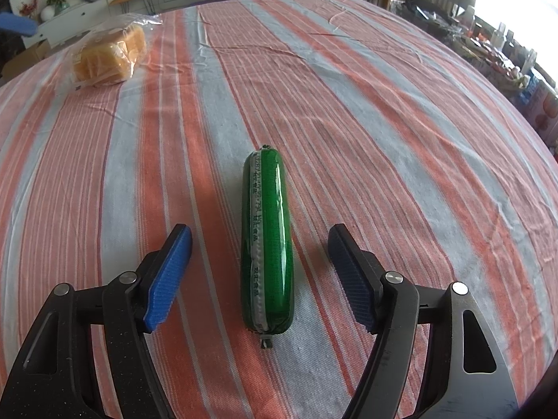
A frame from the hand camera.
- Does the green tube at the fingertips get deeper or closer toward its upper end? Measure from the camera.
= Deeper
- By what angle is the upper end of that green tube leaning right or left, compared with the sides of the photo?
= 3 degrees left
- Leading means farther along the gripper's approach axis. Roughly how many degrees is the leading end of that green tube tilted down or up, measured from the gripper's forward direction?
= 39 degrees up
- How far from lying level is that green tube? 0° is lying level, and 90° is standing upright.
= 2 degrees
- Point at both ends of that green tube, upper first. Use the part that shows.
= <261, 145> and <270, 347>
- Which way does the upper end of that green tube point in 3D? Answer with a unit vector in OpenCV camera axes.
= x=-0.07, y=-0.90, z=0.44
